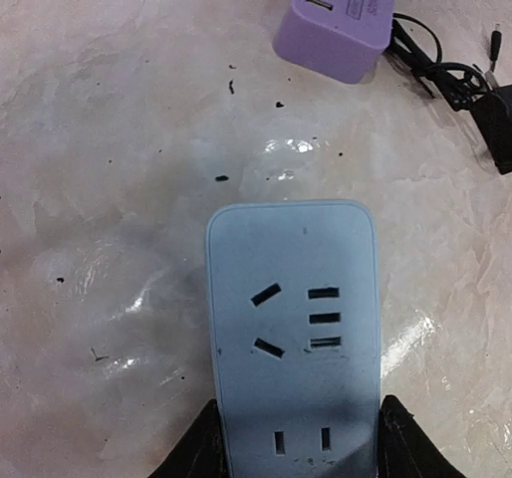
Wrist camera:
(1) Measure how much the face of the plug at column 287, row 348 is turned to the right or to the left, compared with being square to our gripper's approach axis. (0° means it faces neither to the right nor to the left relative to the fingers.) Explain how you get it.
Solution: Normal (right, down, forward): [-0.03, -0.09, -1.00]
Fingers: [0.10, -0.44, 0.89]
Result: 6 deg right
